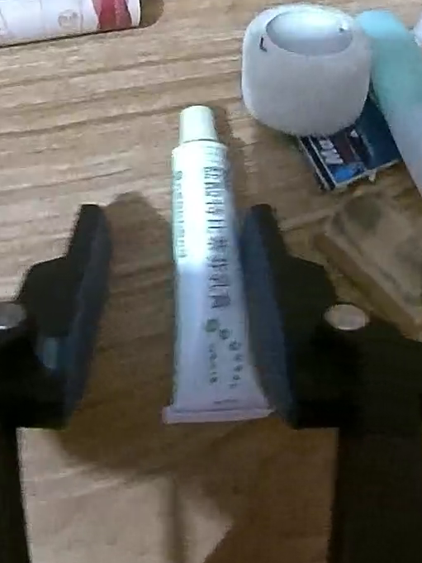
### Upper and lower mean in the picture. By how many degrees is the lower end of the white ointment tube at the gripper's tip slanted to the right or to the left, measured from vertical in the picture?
3° right.

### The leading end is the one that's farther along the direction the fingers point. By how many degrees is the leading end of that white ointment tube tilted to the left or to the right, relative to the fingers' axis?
2° left.

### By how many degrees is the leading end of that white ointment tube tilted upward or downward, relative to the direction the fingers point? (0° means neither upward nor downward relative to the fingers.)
34° up.

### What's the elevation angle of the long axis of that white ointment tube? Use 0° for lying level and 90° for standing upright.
4°.

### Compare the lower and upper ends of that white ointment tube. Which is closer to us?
Lower.

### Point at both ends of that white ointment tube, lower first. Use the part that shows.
(215,422) and (197,106)

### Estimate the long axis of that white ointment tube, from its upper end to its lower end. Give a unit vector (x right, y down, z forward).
x=0.06, y=0.94, z=-0.34

